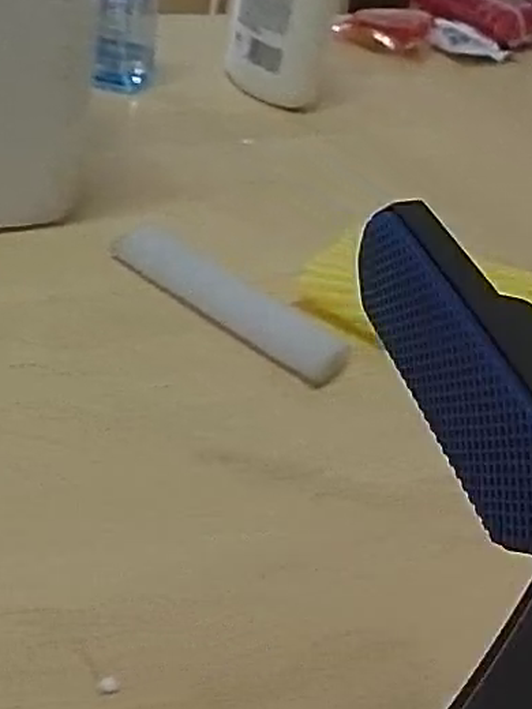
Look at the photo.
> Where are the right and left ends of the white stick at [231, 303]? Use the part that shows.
[340, 372] and [122, 230]
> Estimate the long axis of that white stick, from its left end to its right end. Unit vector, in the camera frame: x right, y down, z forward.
[0.76, 0.53, -0.39]
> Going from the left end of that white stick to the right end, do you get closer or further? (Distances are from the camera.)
Closer
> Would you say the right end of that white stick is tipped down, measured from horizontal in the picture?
Yes
